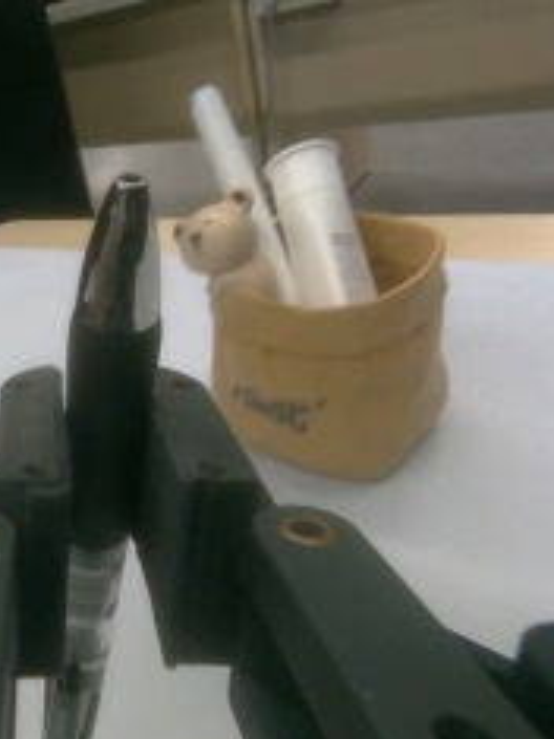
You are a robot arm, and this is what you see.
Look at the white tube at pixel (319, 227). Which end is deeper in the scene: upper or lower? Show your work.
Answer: Ends: lower (342, 307); upper (296, 146)
Axis, upper to lower (right, down, forward): x=0.22, y=0.94, z=-0.25
Result: The upper end
